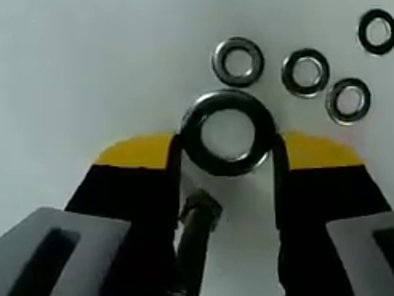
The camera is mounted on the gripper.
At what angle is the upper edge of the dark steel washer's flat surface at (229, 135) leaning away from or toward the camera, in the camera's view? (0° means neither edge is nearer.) 14 degrees toward.
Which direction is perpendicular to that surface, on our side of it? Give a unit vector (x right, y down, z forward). (-0.11, 0.28, -0.95)
